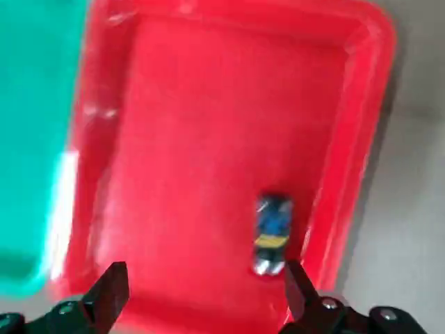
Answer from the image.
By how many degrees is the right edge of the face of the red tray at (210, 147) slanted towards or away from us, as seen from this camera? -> 8 degrees towards us.
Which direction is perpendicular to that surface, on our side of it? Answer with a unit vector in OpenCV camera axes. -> (-0.09, 0.07, -0.99)
